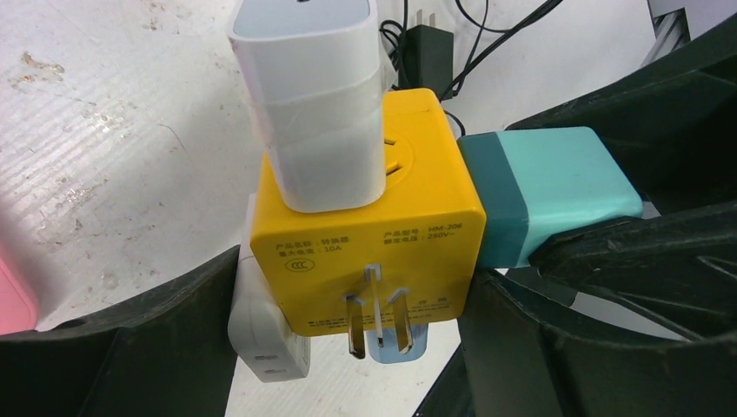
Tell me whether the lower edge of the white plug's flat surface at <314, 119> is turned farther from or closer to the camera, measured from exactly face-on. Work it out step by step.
Normal (right, down, forward): (0.16, 0.69, -0.70)
Result: farther from the camera

